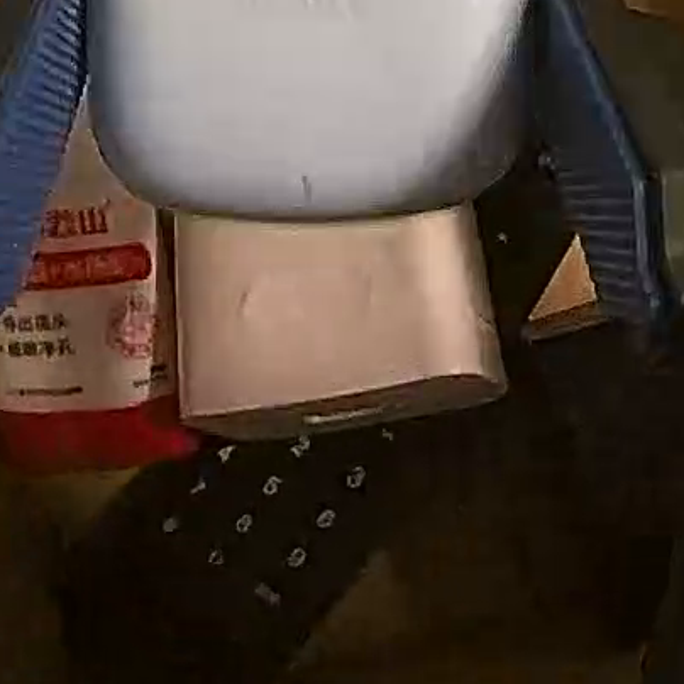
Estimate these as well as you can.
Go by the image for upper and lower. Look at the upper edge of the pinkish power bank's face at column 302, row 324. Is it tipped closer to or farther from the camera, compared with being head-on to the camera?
farther

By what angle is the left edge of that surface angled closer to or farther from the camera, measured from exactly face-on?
farther by 24°

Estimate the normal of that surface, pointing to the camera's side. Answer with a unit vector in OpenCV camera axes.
(-0.37, -0.16, -0.91)

